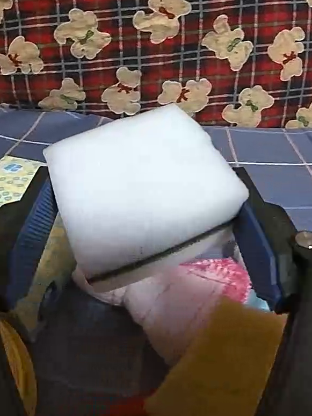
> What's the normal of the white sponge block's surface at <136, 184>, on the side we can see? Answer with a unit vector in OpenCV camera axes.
(-0.06, -0.51, -0.86)
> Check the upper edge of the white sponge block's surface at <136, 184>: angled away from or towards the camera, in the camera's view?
Away.
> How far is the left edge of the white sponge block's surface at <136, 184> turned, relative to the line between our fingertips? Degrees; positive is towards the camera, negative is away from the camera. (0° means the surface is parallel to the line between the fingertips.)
-6
